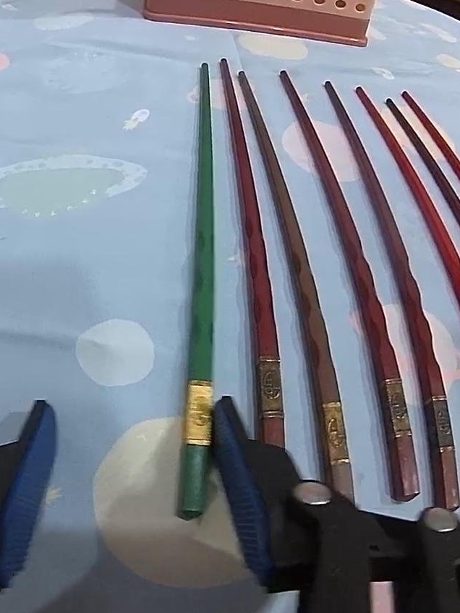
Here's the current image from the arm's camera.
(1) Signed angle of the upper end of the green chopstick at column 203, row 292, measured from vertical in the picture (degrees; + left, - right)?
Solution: -1
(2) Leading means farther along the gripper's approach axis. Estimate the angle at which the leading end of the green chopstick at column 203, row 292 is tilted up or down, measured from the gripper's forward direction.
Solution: up by 41 degrees
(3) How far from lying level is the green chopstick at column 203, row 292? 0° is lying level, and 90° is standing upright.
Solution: 0 degrees
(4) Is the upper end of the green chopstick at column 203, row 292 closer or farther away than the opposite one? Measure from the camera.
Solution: farther away
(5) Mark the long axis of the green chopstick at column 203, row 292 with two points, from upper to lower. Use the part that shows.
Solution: column 202, row 63 and column 190, row 520
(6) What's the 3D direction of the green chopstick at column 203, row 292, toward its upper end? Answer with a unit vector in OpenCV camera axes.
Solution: [-0.01, -0.84, 0.54]
